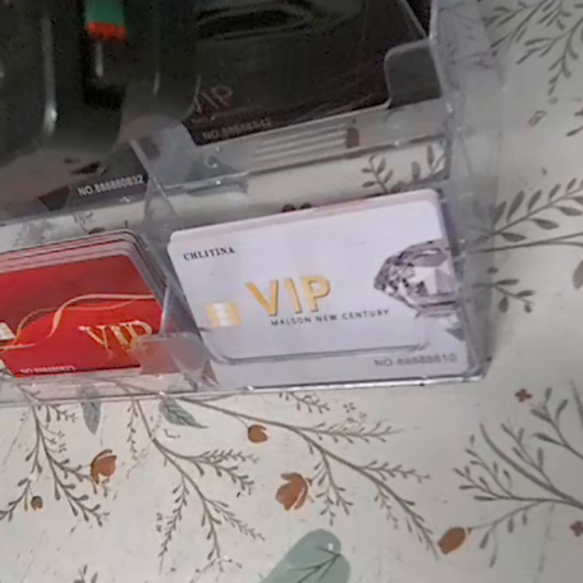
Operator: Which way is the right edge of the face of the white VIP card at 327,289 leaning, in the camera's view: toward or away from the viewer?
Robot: Toward
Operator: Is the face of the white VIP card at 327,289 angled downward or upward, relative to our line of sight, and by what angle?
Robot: Down by 34°
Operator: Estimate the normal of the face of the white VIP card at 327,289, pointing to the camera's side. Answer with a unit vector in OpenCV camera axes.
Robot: (-0.29, 0.54, -0.79)
